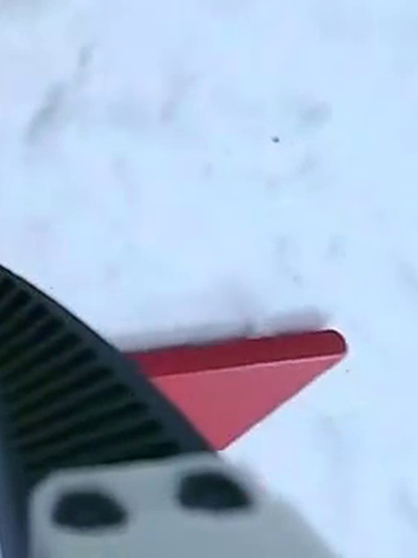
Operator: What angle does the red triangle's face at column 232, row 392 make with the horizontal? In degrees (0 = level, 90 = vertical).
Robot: 1 degree
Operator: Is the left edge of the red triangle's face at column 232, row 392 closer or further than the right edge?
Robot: closer
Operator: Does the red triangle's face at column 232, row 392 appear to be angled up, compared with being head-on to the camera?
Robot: no
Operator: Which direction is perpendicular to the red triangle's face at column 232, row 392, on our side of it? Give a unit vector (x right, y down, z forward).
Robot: [0.23, 0.68, -0.70]
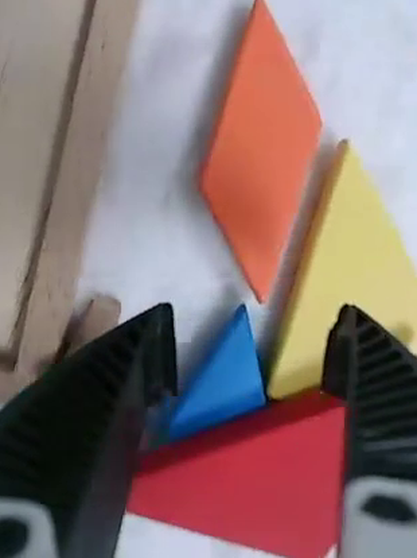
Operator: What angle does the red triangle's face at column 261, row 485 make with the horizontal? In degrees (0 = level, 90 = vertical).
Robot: 13 degrees
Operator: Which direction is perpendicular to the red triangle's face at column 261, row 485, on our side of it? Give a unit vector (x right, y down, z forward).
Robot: [0.07, 0.42, -0.90]
